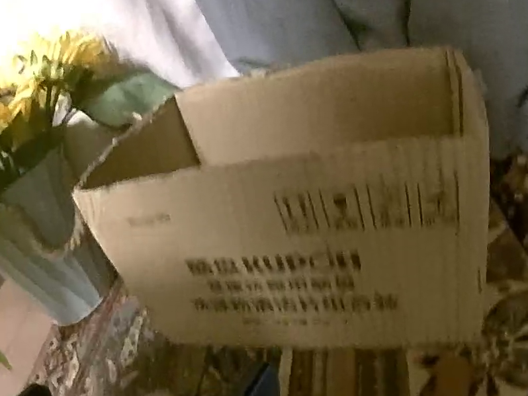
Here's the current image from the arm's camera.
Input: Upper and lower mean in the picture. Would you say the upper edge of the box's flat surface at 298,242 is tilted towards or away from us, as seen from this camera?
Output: Towards us.
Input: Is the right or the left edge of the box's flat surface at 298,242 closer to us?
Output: The right edge.
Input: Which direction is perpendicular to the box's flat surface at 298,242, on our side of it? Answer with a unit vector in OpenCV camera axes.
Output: [-0.28, 0.61, -0.74]
